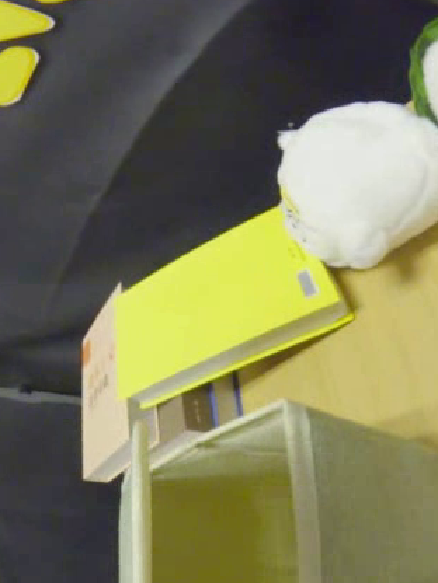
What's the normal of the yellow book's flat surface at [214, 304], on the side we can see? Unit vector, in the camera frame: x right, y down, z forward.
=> [-0.55, -0.50, -0.67]
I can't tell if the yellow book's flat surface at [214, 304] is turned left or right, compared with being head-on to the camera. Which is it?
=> Left.
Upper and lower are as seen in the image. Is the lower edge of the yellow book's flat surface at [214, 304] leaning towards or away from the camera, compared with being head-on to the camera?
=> Towards.
